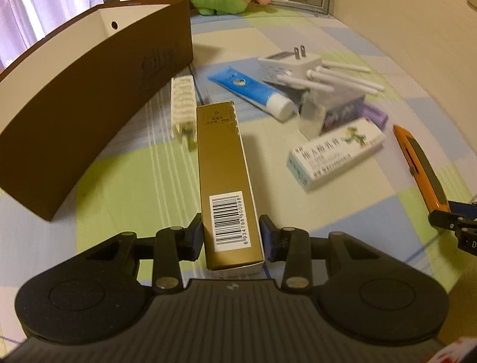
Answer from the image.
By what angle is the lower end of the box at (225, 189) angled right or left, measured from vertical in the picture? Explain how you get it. Ends: lower (237, 275); upper (213, 103)
Result: 8° right
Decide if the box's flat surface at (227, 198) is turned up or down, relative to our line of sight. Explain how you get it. Normal (right, down, forward): (-0.06, -0.50, -0.86)
Result: up
